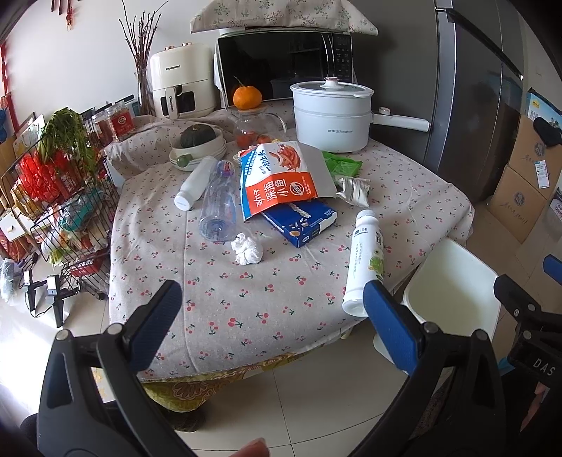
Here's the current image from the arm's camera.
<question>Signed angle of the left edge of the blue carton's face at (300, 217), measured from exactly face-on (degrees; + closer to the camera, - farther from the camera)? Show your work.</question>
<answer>Normal (right, down, forward): [-0.06, -0.70, -0.71]
Result: 0</answer>
